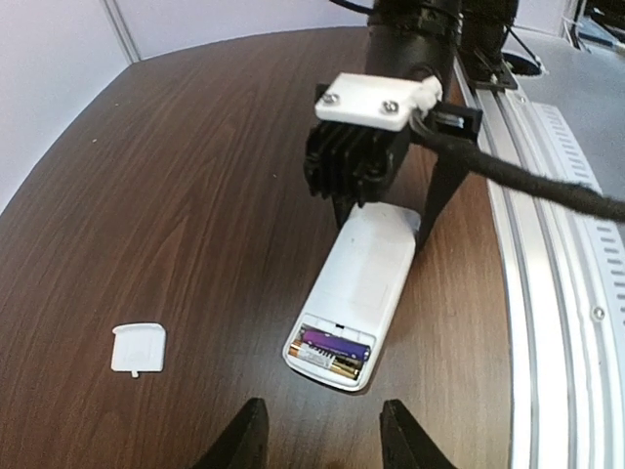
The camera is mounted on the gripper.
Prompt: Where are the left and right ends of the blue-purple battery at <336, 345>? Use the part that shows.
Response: <302, 333> and <369, 355>

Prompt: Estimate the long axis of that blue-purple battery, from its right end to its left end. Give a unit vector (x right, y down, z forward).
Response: [-0.91, -0.23, 0.34]

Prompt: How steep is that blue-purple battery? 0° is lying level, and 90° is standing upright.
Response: 0°

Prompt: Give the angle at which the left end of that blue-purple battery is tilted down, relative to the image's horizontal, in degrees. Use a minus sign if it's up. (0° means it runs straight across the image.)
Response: -18

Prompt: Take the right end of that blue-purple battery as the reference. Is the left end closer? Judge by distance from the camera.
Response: no

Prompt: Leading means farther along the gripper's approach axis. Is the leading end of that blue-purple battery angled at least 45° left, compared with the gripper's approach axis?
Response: yes

